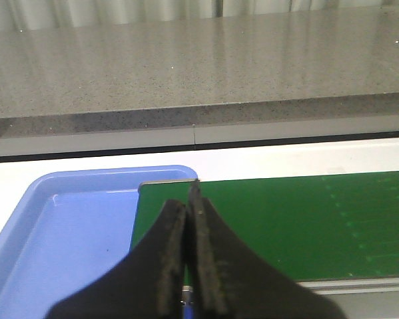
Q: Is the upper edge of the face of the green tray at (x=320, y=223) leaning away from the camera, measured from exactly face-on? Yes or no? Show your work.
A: Normal (right, down, forward): x=-0.05, y=-0.80, z=-0.59
Result: yes
